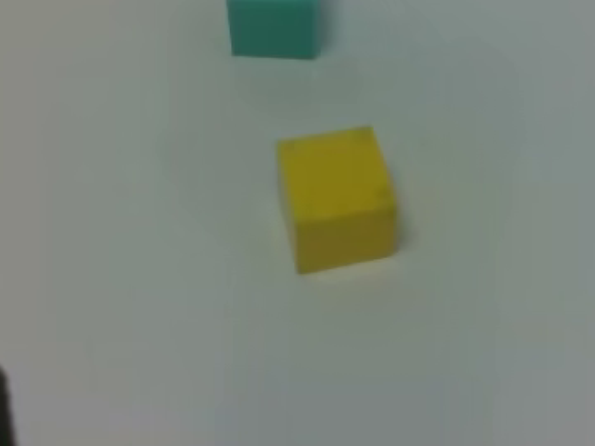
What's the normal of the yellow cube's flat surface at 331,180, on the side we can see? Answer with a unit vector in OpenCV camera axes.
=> x=0.02, y=-0.56, z=-0.83
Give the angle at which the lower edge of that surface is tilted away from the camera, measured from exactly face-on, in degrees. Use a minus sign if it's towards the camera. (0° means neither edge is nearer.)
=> -36
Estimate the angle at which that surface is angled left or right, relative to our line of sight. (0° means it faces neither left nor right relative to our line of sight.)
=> right by 3 degrees
